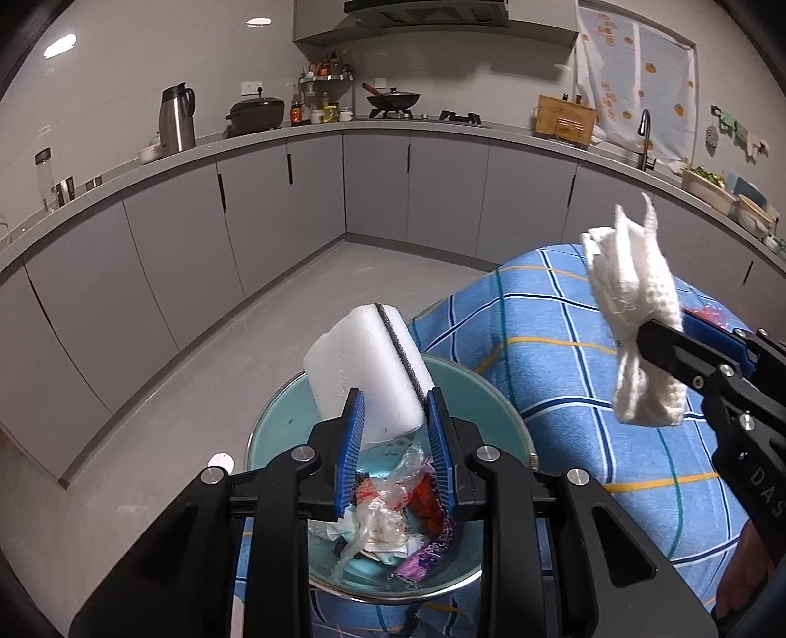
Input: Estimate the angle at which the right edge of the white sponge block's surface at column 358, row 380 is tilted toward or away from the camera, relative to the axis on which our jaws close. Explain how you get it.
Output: Normal (right, down, forward): [-0.60, -0.06, -0.79]
Line between the fingertips: [1.00, 0.01, 0.01]
Result: 38 deg toward
